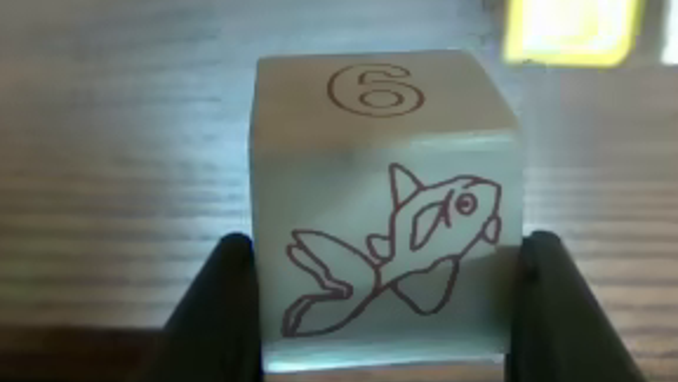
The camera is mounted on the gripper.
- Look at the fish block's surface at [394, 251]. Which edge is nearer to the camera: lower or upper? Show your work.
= Normal (right, down, forward): x=0.01, y=0.42, z=-0.91
Result: The upper edge
